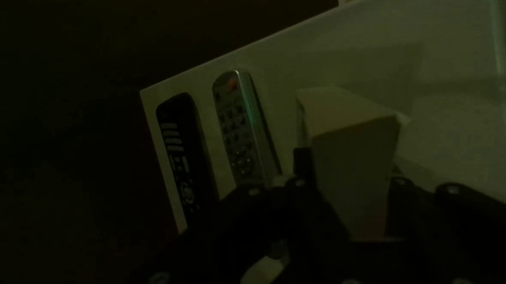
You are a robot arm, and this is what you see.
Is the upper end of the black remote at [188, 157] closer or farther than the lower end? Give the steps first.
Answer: Ends: upper [173, 94]; lower [204, 221]
Axis, lower to upper (right, down, forward): (-0.20, -0.96, -0.17)
Result: closer
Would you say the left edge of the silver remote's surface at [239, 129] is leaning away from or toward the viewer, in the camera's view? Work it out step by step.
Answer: Normal (right, down, forward): (-0.72, 0.14, -0.68)
Result: away
